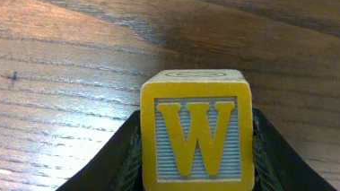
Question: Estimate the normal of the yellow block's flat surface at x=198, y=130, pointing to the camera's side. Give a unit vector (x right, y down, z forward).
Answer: [-0.10, 0.14, -0.99]

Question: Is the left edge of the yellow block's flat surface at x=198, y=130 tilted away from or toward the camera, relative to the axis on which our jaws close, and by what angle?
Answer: Away from the camera by 1 degree

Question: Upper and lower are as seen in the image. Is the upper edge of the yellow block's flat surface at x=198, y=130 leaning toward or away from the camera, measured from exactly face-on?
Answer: Toward the camera

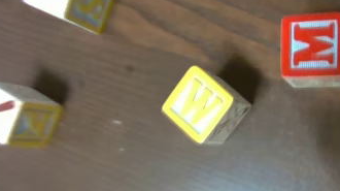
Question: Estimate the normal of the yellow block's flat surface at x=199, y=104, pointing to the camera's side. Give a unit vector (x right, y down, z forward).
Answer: [-0.50, -0.12, -0.86]

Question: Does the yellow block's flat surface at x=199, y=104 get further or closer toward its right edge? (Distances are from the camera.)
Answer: Closer

